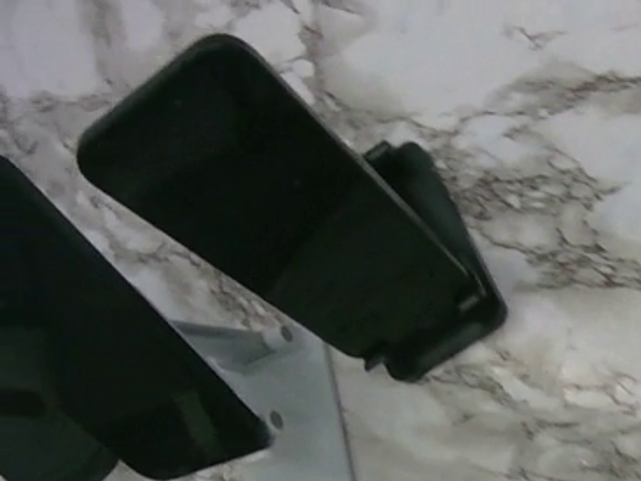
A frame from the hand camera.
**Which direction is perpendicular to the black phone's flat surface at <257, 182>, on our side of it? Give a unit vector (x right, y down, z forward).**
x=0.20, y=0.64, z=-0.74

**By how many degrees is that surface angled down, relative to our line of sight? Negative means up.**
37

